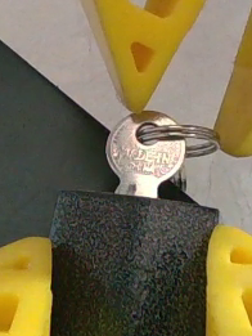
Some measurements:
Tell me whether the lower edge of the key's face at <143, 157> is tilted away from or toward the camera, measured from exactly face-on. Toward the camera
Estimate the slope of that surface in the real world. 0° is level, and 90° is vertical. 9 degrees
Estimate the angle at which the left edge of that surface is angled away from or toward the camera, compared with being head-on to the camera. 3 degrees away from the camera
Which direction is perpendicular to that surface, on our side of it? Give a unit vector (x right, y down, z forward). [-0.09, -0.31, -0.95]
